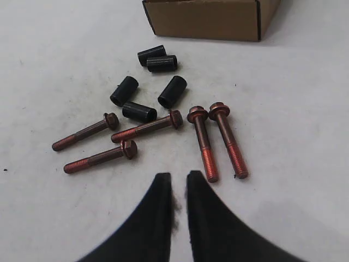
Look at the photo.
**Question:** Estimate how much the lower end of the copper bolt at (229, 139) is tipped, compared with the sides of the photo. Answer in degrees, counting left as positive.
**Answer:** -21

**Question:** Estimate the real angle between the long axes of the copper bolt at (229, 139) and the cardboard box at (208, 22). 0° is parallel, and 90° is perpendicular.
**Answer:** 51 degrees

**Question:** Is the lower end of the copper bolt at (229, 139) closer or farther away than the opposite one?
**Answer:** closer

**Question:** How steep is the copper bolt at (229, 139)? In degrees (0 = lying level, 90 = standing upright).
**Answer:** 3 degrees

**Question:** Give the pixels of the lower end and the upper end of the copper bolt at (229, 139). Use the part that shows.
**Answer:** (244, 178) and (215, 102)

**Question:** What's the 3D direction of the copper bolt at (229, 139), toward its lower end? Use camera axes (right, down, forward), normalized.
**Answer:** (0.18, 0.78, -0.61)

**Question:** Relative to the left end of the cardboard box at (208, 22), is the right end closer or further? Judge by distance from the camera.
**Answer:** closer

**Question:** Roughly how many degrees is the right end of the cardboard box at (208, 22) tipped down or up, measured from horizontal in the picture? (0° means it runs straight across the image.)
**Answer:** 1 degree down

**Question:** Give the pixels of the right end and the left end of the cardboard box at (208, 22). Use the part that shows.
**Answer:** (277, 24) and (143, 21)

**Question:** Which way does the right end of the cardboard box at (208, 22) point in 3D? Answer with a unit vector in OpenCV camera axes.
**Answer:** (0.83, 0.23, -0.50)

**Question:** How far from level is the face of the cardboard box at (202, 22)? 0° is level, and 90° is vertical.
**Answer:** 89 degrees

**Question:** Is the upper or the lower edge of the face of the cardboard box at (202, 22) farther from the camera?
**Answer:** lower

